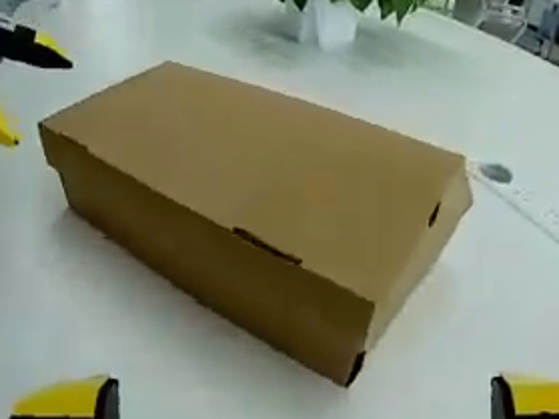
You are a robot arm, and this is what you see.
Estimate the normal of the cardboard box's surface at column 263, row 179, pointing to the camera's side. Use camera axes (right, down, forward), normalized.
[0.01, -0.77, -0.64]
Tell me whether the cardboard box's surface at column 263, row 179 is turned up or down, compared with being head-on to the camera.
up
